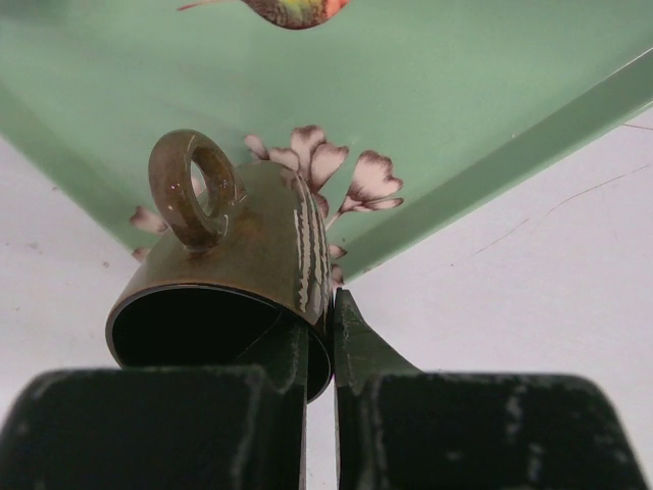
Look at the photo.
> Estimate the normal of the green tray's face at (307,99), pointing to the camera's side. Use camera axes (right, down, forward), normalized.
(-0.20, 0.52, -0.83)
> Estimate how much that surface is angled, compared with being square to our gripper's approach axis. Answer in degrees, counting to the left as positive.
11
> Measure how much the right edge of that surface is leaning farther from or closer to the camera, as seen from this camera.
closer by 14 degrees
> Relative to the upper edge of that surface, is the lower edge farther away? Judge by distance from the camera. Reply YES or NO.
YES
